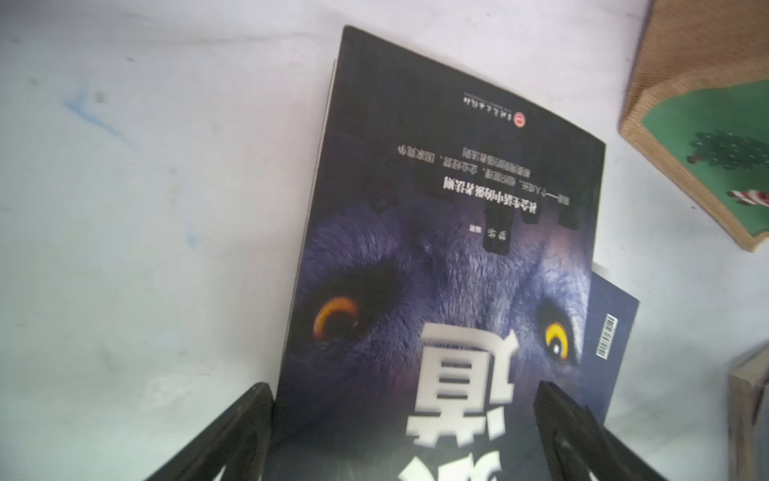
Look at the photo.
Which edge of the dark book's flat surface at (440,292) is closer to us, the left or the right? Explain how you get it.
Normal (right, down, forward): x=0.28, y=-0.06, z=-0.96
Result: Left

